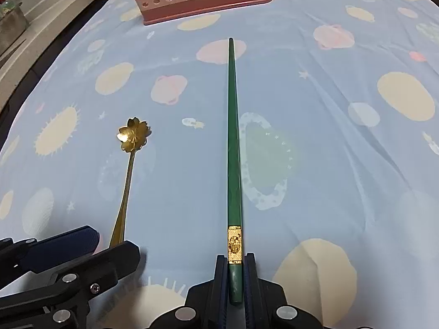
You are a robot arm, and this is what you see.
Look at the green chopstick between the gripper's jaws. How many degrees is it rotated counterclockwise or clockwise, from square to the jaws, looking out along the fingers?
Counterclockwise by 2 degrees

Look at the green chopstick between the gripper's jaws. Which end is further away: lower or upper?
Upper

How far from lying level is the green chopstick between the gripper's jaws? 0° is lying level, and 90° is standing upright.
3 degrees

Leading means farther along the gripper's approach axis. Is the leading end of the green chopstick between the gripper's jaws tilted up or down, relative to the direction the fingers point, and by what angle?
Up by 48 degrees

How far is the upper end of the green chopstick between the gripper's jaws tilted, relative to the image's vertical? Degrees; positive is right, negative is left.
-1

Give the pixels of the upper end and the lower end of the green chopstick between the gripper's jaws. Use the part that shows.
[231, 38] and [236, 305]

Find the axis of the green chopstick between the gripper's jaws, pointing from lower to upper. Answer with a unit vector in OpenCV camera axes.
x=0.01, y=-0.82, z=0.57

